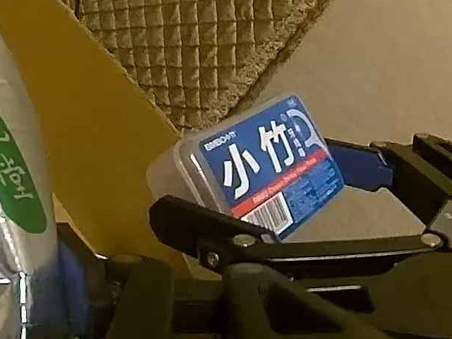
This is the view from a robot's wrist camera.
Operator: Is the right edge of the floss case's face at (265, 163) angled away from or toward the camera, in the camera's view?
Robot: away from the camera
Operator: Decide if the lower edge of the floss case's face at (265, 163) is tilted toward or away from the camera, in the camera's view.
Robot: toward the camera
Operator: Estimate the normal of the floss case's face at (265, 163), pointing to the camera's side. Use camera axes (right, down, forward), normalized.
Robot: [0.62, -0.35, -0.70]
